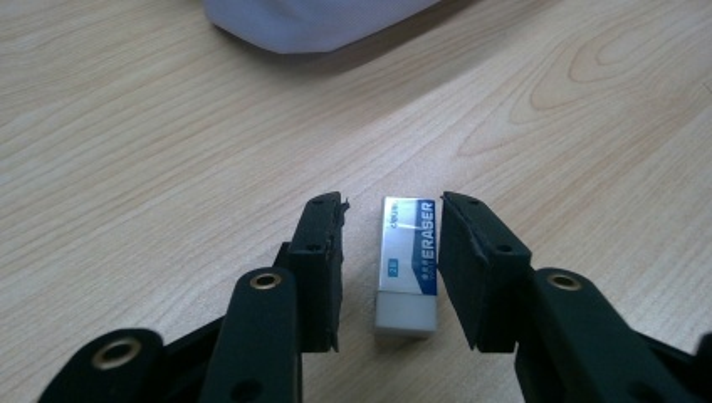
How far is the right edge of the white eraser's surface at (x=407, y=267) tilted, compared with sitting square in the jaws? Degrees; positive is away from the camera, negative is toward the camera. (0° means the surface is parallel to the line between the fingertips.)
-1
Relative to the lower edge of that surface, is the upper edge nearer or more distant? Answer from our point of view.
more distant
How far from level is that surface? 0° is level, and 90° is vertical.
3°
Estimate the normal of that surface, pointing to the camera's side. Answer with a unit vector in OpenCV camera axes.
[-0.02, -0.56, -0.83]
